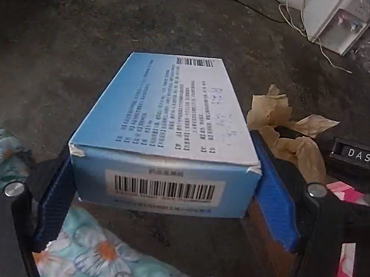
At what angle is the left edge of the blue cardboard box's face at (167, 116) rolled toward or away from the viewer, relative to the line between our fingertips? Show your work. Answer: Normal (right, down, forward): x=0.11, y=-0.80, z=-0.59
Line between the fingertips: x=1.00, y=-0.01, z=0.10
Result: 3 degrees toward
